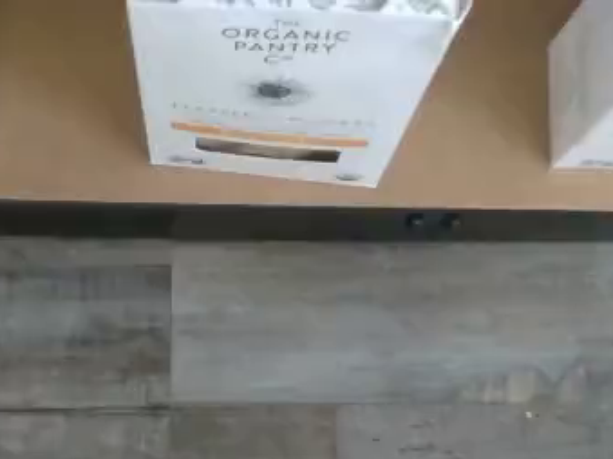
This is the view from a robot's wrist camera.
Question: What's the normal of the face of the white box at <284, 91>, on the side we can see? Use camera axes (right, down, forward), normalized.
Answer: [-0.08, 0.96, -0.28]

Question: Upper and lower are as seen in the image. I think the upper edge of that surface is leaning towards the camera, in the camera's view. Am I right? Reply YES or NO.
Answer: YES

